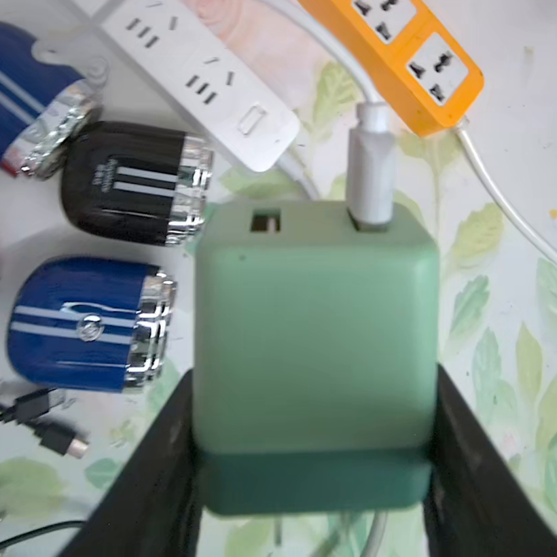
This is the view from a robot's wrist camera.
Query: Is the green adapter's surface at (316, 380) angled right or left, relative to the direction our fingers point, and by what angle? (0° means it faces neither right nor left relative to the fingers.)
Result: 5° right
